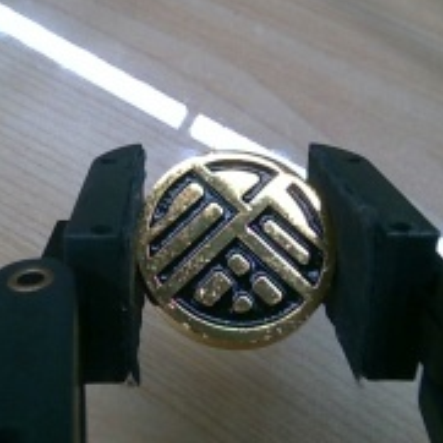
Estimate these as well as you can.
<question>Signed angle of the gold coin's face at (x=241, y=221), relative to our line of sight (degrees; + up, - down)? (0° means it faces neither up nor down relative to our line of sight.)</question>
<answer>17</answer>
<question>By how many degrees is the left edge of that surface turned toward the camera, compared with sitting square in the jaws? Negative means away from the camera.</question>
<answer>-6</answer>
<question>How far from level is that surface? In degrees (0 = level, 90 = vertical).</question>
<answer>7 degrees</answer>
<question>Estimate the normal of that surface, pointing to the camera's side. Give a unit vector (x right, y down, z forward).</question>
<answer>x=-0.02, y=-0.29, z=-0.96</answer>
